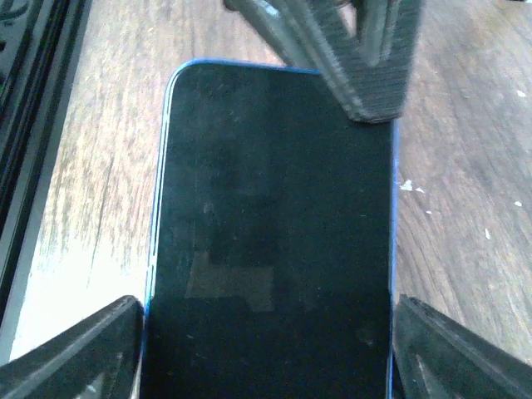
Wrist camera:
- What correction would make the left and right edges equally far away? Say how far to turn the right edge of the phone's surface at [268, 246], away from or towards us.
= Turn it towards us by 6°
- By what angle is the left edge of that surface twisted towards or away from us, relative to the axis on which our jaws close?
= Towards by 6°
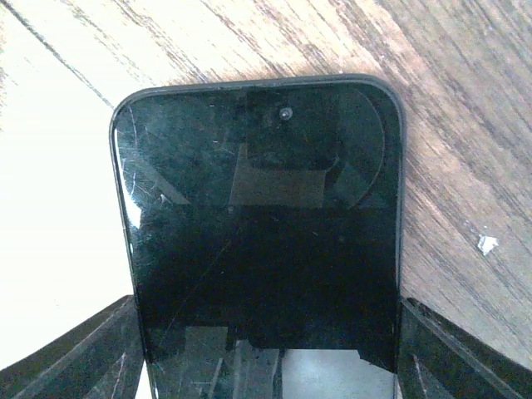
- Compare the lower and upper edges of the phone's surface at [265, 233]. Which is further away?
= Lower
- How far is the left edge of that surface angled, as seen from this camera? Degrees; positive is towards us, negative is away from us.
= -2
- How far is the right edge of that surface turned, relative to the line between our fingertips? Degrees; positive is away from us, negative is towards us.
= -2
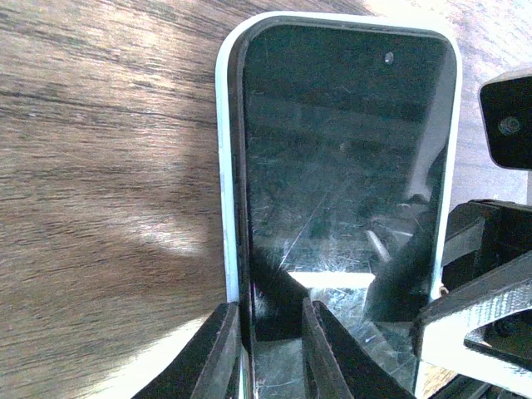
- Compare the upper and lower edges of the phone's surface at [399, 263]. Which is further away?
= Lower
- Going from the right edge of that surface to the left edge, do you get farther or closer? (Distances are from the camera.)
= Closer
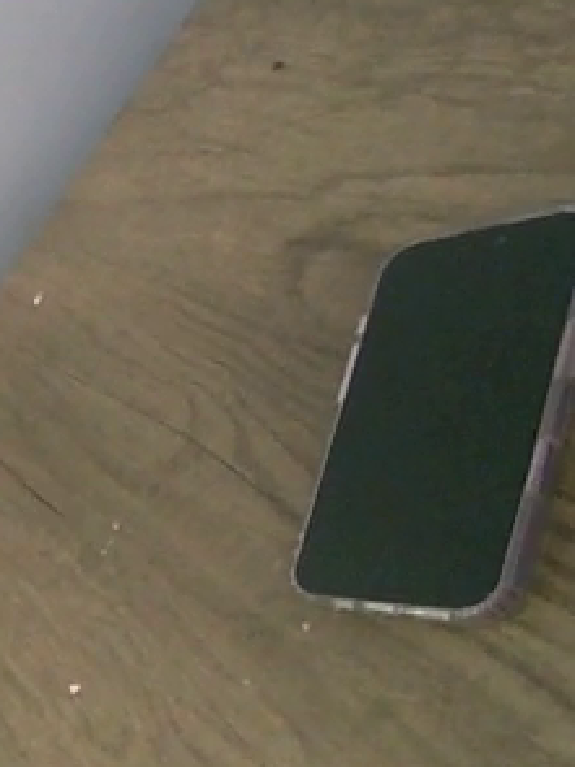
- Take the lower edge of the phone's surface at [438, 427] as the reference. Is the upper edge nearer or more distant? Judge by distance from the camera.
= More distant
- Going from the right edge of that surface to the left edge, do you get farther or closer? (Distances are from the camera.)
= Farther
